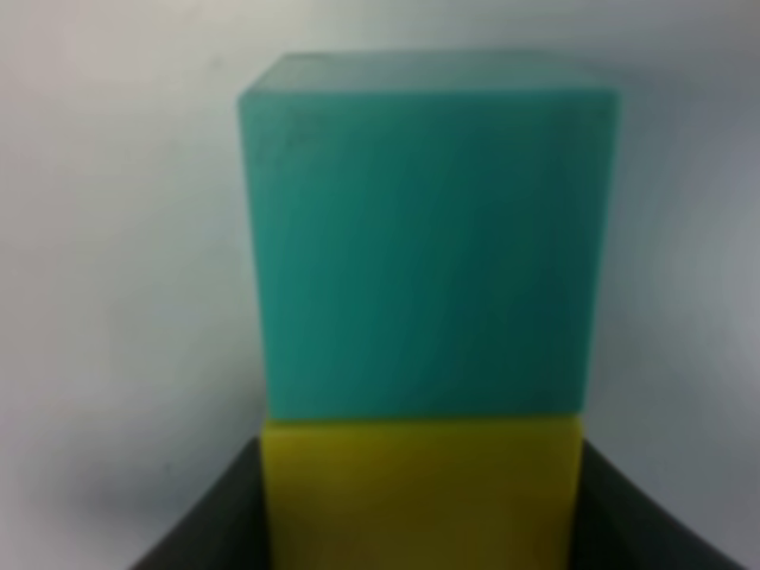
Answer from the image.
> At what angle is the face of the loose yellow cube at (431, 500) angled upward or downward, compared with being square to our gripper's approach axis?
0 degrees
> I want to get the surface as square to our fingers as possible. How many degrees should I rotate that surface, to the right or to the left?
turn it left by 3 degrees
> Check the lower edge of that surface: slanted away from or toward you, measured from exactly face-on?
away
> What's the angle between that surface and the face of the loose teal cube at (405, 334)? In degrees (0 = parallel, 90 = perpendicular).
2 degrees
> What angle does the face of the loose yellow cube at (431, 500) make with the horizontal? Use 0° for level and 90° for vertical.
3 degrees
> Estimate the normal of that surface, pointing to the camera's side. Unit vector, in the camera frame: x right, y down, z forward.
x=0.05, y=0.38, z=-0.93
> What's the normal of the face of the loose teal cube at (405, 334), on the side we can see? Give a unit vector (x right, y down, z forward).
x=0.06, y=0.41, z=-0.91
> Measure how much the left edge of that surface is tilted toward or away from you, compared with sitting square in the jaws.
toward by 3 degrees
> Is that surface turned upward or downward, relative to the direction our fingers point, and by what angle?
down by 2 degrees
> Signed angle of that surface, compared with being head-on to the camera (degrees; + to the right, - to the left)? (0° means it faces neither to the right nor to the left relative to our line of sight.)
6
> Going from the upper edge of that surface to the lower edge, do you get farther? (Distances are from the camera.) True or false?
true
